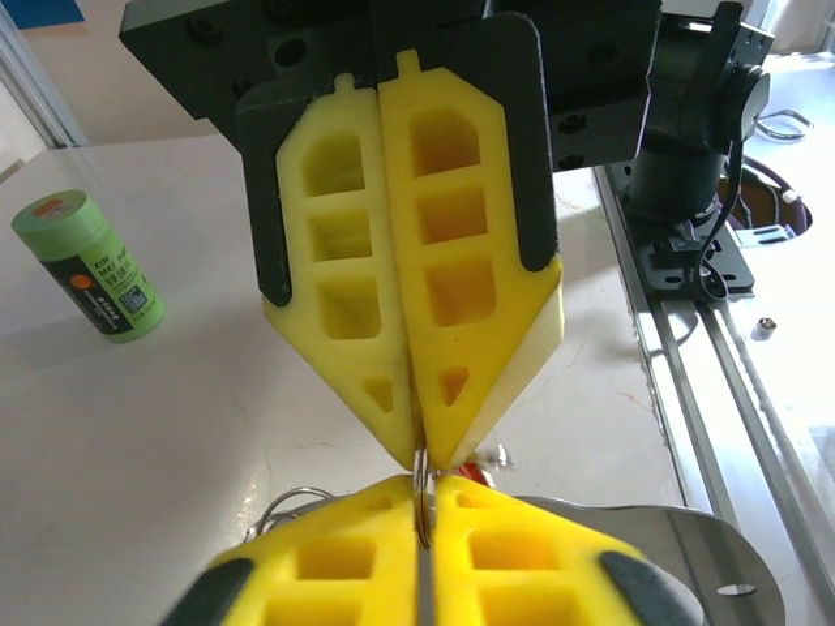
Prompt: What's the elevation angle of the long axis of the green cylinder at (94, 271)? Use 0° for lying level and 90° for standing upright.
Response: 89 degrees.

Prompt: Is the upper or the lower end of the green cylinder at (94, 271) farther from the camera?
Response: Lower.

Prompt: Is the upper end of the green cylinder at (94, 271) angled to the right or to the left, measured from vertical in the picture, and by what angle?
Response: Left by 37 degrees.

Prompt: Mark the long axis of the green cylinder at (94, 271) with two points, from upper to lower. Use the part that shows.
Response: (40, 199) and (143, 335)

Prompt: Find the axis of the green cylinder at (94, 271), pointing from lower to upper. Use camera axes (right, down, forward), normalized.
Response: (-0.15, -0.71, -0.69)

